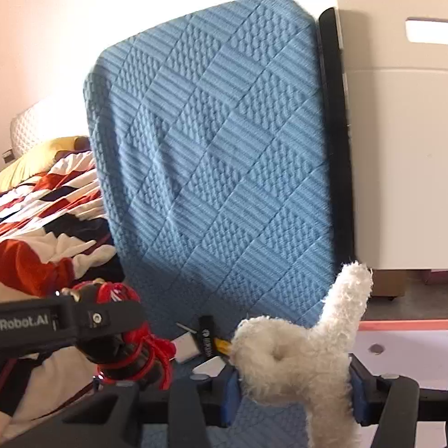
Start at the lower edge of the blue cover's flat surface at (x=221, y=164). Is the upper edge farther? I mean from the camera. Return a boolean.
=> False
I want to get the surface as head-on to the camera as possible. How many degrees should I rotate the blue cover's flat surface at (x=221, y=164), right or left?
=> Turn it 29 degrees right.
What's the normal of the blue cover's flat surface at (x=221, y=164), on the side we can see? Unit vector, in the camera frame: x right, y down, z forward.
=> x=-0.46, y=0.32, z=-0.83
